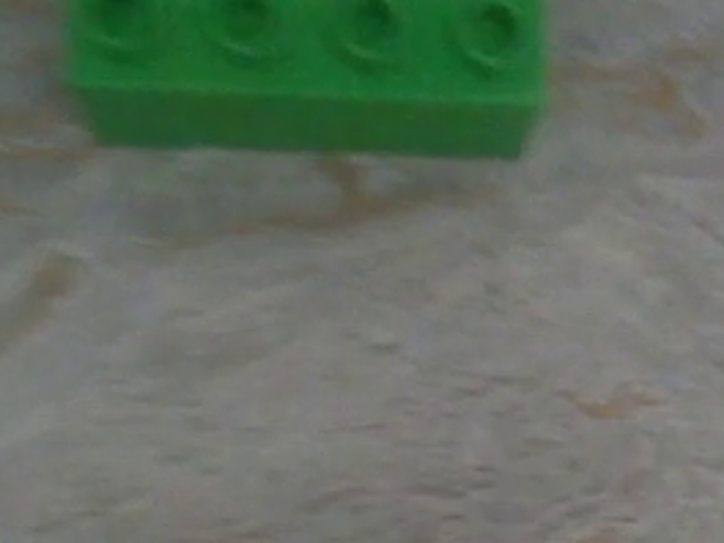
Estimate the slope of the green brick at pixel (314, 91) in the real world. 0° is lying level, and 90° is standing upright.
1°
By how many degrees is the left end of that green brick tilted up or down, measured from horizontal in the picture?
1° up
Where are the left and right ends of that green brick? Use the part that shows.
(70, 87) and (544, 96)
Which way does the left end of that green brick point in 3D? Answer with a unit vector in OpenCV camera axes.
[-1.00, 0.02, -0.02]
